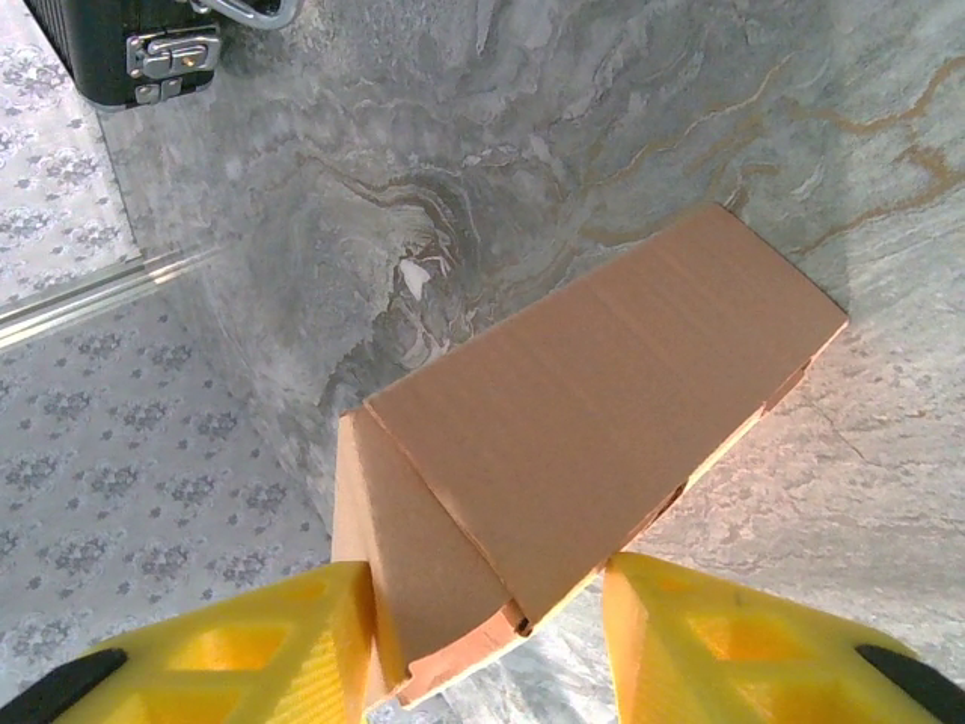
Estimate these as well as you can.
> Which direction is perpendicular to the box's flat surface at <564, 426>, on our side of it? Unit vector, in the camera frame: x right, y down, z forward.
(0.17, -0.54, -0.82)
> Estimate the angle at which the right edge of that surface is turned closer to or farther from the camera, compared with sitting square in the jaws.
farther by 11 deg
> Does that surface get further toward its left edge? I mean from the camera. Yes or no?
no
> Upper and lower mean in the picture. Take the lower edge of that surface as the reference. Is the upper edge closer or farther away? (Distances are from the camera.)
farther away
